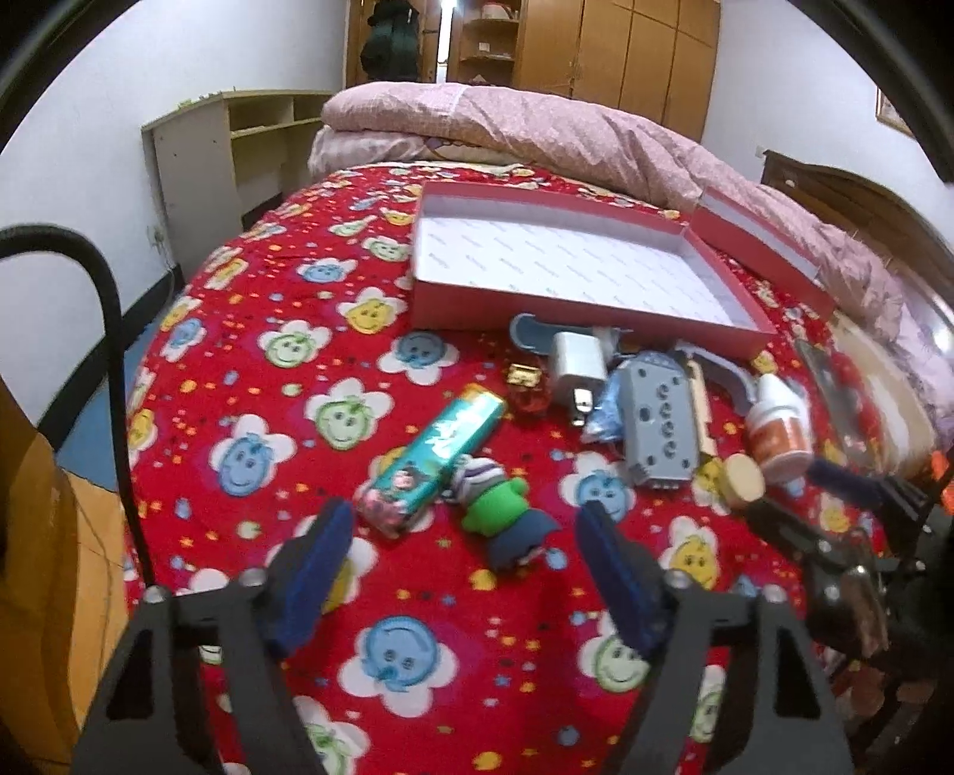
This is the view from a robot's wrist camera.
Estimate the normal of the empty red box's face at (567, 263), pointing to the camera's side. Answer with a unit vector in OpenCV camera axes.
(0.13, -0.63, -0.76)
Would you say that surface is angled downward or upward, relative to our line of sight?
Up
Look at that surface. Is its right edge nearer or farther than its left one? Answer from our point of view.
Farther
